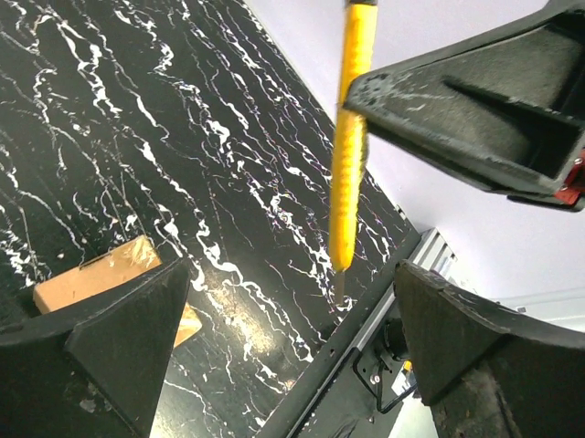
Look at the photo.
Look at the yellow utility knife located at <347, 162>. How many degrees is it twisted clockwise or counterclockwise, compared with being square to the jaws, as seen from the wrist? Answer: clockwise by 2°
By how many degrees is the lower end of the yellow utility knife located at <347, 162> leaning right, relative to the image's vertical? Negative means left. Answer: -4
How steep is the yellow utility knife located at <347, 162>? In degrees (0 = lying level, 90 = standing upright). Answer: 32°
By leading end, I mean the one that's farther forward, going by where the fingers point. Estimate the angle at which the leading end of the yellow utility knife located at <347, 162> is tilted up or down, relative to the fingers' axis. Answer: up by 51°
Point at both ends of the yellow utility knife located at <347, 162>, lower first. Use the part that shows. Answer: <336, 304> and <359, 0>
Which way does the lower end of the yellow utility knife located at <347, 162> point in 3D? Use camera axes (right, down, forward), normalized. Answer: [-0.05, 0.98, 0.18]
